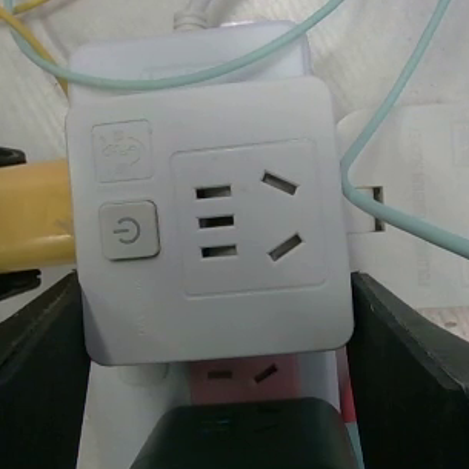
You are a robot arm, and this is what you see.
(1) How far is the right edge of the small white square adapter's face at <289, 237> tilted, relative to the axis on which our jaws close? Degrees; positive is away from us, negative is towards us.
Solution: -5
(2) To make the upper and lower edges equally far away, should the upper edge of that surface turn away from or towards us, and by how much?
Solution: Turn it away from us by 2°
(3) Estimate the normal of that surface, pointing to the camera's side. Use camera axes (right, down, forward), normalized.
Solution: [-0.08, 0.03, -1.00]
